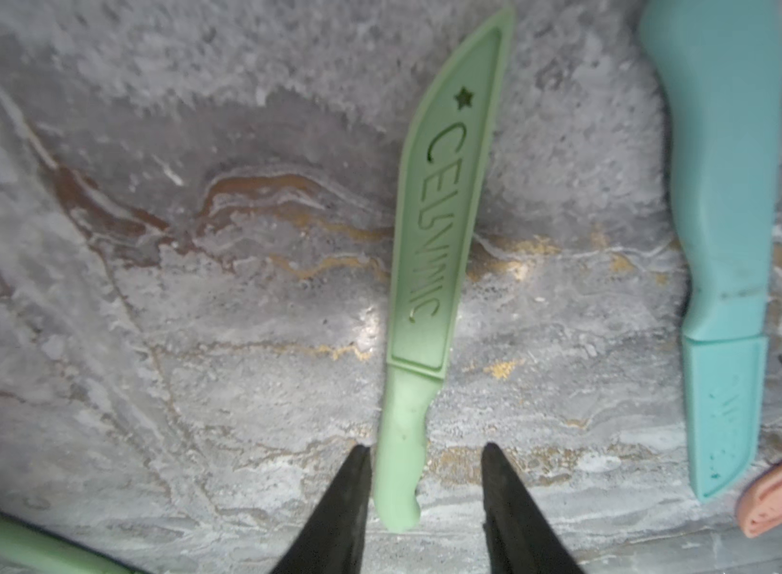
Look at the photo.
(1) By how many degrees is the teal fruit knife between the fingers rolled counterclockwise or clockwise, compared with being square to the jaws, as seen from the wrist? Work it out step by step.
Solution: Ends: lower (389, 530); upper (471, 0)
Axis, upper to lower (right, down, forward): (-0.08, 0.85, 0.52)
Fingers: (0.11, -0.46, 0.88)
Result: Clockwise by 8°.
